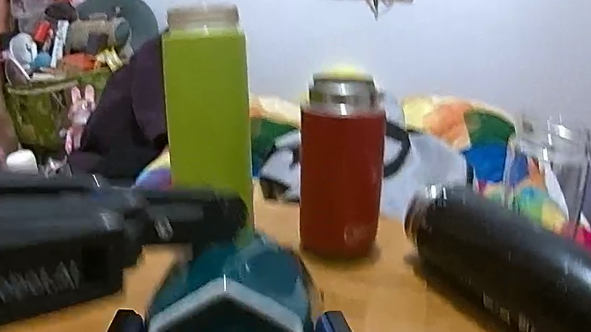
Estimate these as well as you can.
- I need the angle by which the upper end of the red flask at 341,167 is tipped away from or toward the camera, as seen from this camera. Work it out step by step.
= Ends: upper 341,77; lower 338,257
Axis, lower to upper (right, down, forward): [-0.01, -0.97, -0.22]
Result: 14° toward the camera
